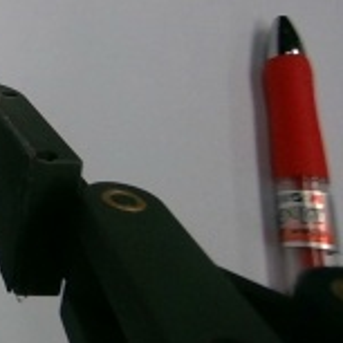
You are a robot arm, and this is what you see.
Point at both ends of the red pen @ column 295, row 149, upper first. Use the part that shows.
column 284, row 17 and column 308, row 292

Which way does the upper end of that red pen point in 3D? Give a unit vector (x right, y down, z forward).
[0.05, -0.95, 0.29]

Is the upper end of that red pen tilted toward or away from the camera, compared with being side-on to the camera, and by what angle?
Away by 21 deg

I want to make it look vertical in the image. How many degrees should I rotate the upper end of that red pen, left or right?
Turn it right by 5 deg

